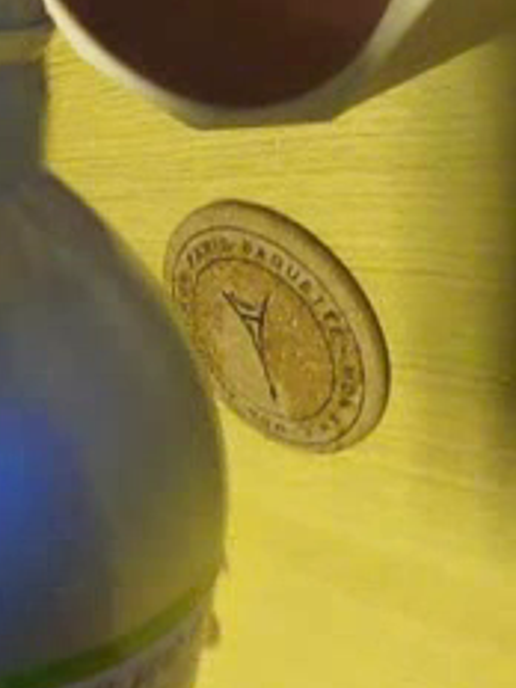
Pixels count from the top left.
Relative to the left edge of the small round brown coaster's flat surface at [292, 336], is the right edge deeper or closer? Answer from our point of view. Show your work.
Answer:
Normal (right, down, forward): (-0.61, 0.47, -0.63)
Result: Closer.
